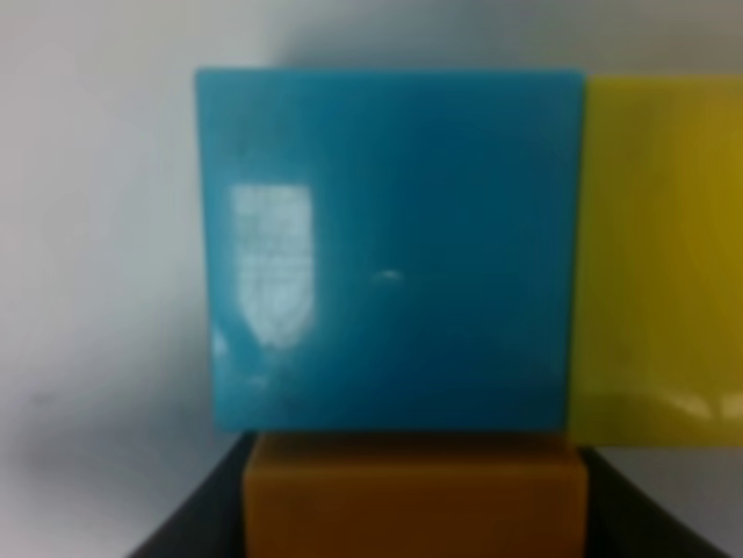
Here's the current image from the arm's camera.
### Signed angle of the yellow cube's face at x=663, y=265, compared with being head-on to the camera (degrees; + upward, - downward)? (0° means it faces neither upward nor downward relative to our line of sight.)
-9

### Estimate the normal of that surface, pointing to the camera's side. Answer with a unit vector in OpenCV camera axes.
(-0.03, 0.17, -0.99)

